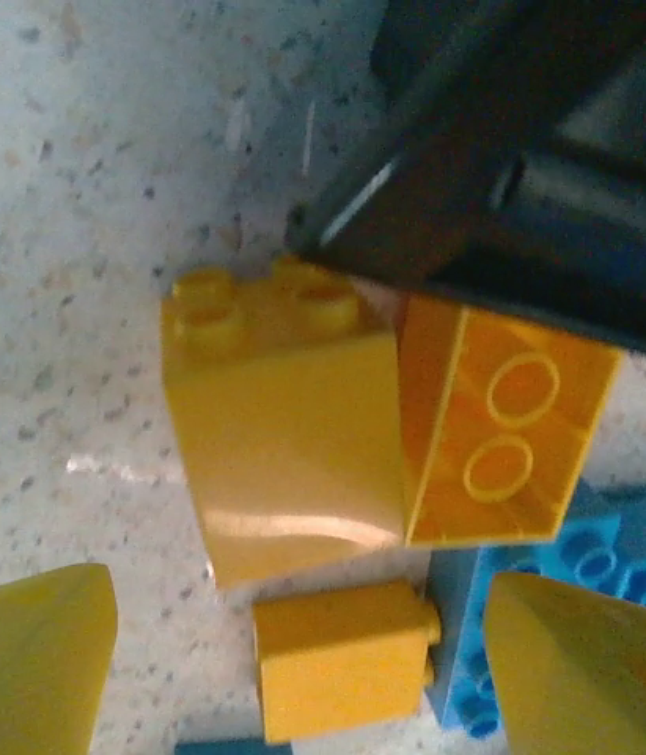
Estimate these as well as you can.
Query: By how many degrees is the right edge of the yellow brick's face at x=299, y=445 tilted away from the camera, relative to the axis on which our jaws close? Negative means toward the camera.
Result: 11
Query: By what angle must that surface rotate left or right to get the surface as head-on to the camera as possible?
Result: turn it left by 13°
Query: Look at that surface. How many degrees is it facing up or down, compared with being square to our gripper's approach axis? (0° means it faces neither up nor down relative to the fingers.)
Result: up by 1°
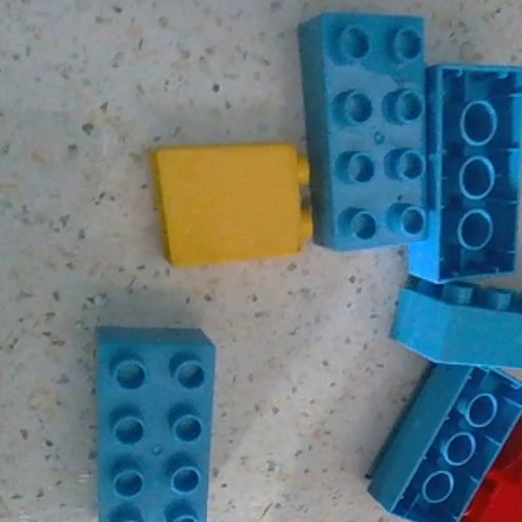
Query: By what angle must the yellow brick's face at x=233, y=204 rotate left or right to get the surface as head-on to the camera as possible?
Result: turn it left by 13°
